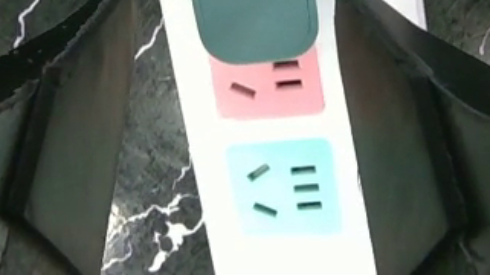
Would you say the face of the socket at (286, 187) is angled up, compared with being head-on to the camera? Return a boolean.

false

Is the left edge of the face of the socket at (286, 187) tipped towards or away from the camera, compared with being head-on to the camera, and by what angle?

7 degrees away

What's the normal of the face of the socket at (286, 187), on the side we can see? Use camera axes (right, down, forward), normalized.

x=-0.16, y=0.51, z=-0.84

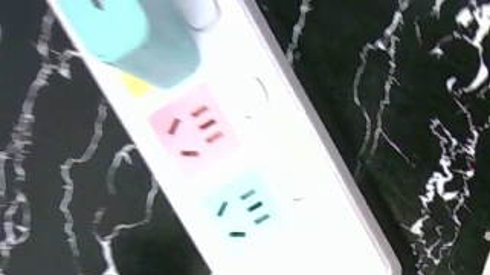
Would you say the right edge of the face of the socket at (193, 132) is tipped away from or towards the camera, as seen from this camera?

towards

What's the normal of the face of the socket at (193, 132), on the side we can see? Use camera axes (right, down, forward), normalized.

x=-0.41, y=-0.14, z=-0.90

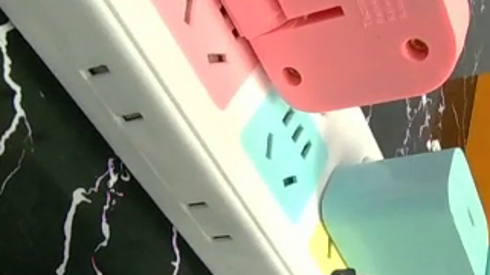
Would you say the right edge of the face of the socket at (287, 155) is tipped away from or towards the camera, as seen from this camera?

away

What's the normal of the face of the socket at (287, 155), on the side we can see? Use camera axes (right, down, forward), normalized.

x=0.79, y=-0.14, z=-0.60

